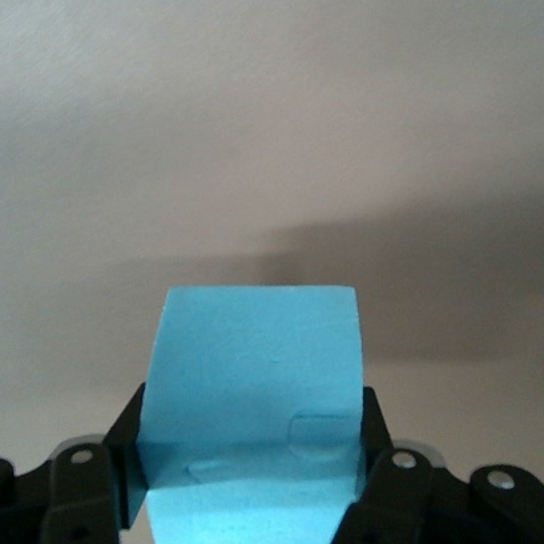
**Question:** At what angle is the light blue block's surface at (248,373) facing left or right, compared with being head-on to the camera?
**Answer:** 6 deg left

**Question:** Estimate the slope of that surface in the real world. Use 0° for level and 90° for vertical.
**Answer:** 77 deg

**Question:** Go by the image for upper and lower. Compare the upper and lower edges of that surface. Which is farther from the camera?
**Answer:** upper

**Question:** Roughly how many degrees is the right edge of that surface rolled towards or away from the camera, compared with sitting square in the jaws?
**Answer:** 1 deg towards

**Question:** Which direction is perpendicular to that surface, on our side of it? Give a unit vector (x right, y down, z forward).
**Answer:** (-0.06, -0.75, -0.66)

